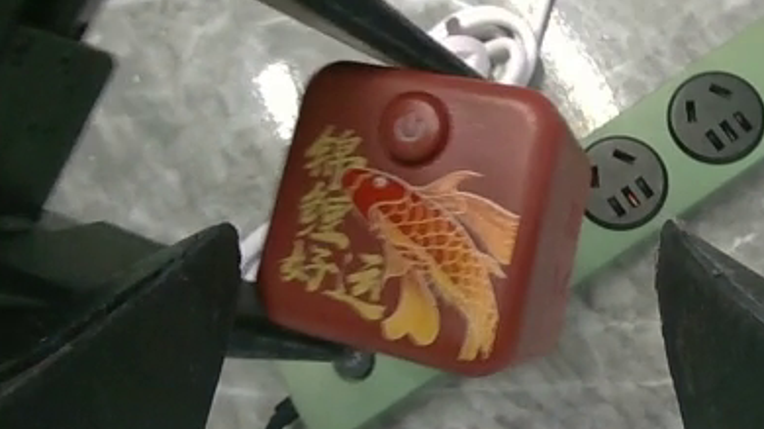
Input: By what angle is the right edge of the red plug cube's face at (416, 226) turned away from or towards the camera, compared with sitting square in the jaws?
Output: 15° towards the camera.
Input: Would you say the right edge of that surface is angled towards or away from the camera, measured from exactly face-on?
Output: Towards the camera.
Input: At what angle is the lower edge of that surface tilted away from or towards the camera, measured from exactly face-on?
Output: 6° towards the camera.
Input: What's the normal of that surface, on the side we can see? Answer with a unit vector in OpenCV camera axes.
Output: (-0.38, -0.11, -0.92)
